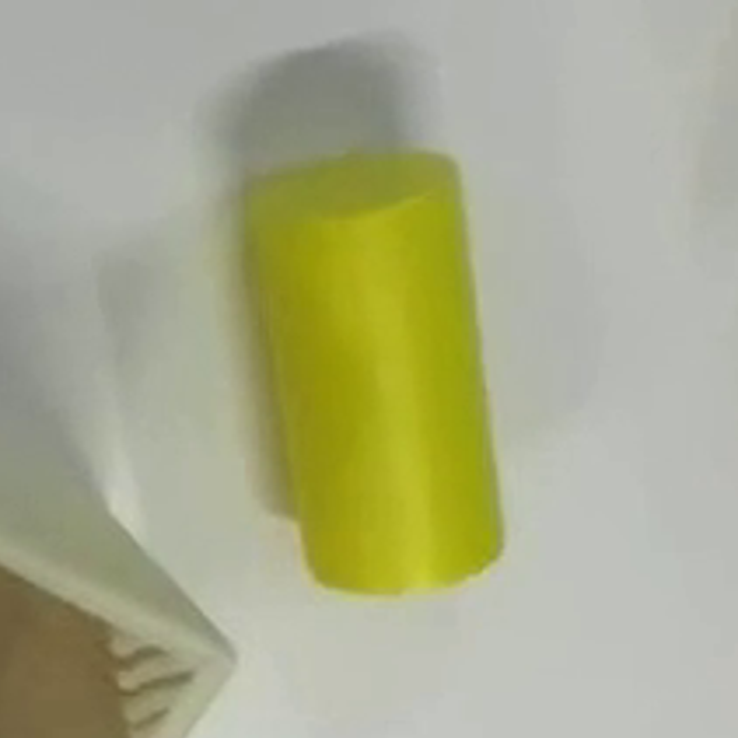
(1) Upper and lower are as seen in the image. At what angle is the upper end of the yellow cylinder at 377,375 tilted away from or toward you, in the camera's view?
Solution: toward me by 19°
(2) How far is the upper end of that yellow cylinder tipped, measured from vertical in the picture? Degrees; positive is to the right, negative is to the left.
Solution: -9
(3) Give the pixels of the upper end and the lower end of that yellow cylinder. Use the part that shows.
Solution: 343,157 and 411,592
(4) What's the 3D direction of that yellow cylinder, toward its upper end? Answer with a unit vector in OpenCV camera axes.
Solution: [-0.15, -0.94, -0.31]
